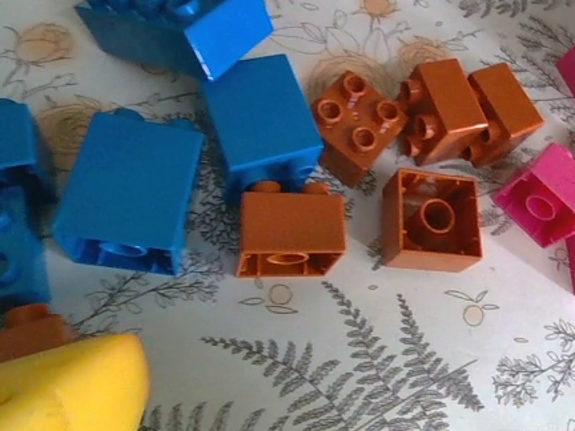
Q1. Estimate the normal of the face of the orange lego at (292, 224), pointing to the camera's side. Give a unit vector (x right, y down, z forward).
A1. (0.14, -0.32, -0.94)

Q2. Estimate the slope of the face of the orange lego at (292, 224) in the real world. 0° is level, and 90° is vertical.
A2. 1°.

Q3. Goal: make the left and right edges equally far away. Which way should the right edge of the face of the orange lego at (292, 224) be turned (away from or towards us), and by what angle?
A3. Turn it towards us by 9°.

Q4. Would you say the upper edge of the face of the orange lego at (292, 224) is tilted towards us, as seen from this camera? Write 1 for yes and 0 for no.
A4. 0

